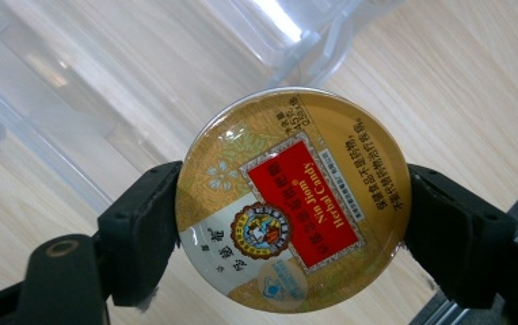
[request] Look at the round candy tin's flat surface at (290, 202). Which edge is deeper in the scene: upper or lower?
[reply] The lower edge.
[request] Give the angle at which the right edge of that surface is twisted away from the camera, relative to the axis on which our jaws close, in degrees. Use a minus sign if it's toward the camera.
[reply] 2
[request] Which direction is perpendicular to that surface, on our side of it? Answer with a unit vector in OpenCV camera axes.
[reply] (0.03, 0.19, -0.98)
